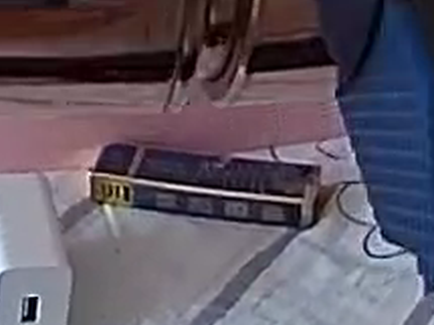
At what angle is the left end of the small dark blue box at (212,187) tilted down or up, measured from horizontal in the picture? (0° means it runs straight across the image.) 7° up
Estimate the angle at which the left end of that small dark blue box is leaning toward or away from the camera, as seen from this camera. 8° away
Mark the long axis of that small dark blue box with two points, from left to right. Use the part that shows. (88,170) and (336,199)
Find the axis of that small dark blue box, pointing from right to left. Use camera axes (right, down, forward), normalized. x=-0.98, y=-0.14, z=0.13
